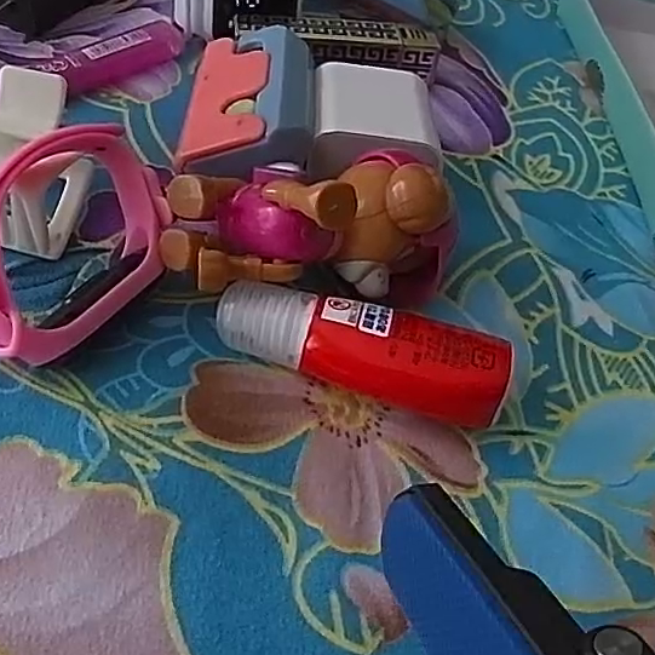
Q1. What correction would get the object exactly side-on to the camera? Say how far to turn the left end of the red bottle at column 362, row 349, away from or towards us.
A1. Turn it 4 degrees towards us

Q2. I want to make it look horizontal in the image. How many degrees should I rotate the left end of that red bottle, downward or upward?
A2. Turn it 17 degrees down

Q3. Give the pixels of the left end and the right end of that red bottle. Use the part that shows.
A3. column 218, row 304 and column 506, row 394

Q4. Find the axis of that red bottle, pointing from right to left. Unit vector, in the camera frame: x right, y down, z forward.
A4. x=-0.95, y=-0.29, z=0.12

